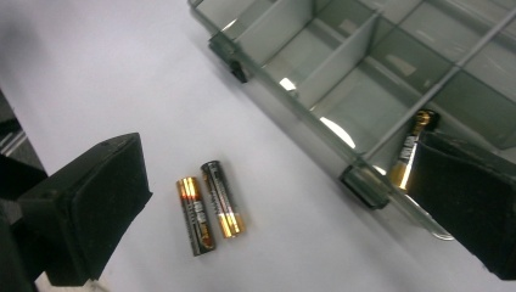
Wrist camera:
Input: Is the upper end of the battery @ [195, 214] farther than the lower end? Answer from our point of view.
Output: yes
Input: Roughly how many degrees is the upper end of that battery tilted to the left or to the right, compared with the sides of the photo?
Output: left by 13°
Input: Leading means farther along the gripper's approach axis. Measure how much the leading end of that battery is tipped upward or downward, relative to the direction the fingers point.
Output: up by 52°
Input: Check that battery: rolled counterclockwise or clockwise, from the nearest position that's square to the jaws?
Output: CCW
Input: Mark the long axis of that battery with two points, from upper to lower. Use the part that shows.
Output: [186, 177] and [204, 253]
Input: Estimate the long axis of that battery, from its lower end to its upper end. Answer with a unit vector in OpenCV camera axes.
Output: x=-0.30, y=-0.89, z=0.33
